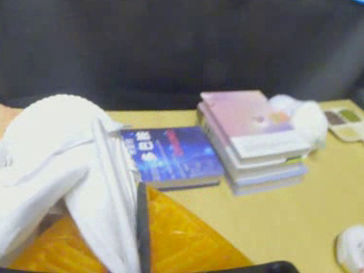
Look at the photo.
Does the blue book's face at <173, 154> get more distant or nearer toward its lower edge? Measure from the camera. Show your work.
Normal (right, down, forward): x=0.16, y=-0.77, z=-0.62
Result: Nearer.
